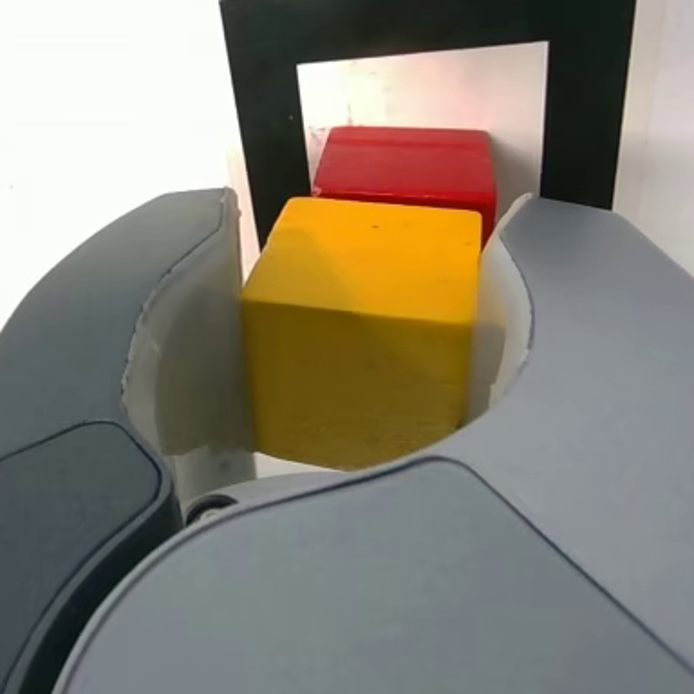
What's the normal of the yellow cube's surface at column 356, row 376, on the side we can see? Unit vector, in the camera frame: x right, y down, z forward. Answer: (-0.13, 0.53, -0.84)
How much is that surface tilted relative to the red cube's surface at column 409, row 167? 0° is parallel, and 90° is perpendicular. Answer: 84°
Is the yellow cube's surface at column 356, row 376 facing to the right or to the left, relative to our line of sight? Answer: To the left
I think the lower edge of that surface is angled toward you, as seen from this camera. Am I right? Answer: Nope
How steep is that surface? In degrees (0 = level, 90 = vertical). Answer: 6°
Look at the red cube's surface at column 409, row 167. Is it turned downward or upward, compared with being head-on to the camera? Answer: Upward
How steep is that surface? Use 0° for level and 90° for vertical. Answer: 89°
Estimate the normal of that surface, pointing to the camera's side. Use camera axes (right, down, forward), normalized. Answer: (0.04, -0.78, -0.63)
